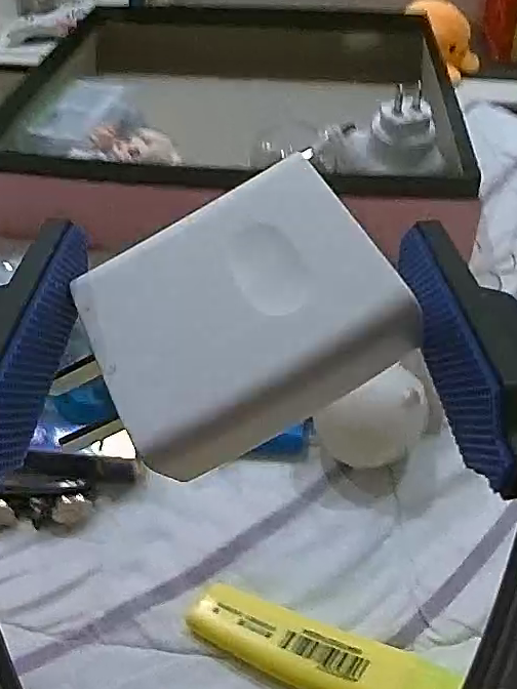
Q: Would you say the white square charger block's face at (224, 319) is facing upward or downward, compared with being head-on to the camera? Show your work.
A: Normal (right, down, forward): x=-0.14, y=-0.32, z=-0.94
Result: up
